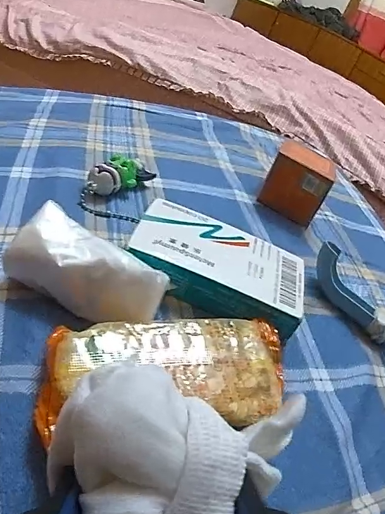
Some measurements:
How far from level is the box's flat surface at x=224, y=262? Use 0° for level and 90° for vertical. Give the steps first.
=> Normal (right, down, forward): x=0.30, y=-0.71, z=-0.64
Up: x=0.30, y=-0.73, z=-0.62
Result: 2°
